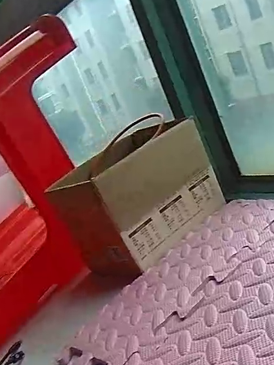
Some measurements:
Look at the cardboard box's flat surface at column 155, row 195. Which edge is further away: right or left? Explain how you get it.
Normal (right, down, forward): (0.55, -0.05, -0.83)
Result: The right edge
